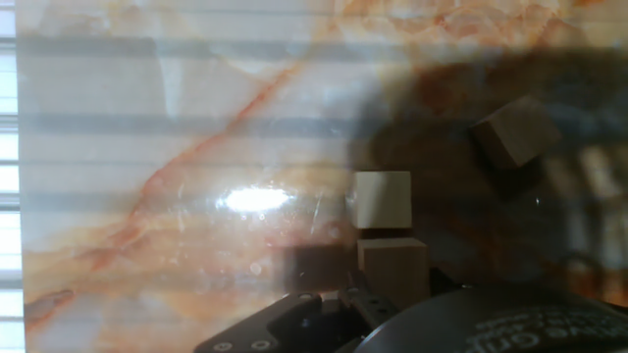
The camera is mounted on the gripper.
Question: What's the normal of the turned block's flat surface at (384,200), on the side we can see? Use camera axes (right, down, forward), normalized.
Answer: (-0.01, -0.02, -1.00)

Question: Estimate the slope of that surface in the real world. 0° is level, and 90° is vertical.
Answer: 2°

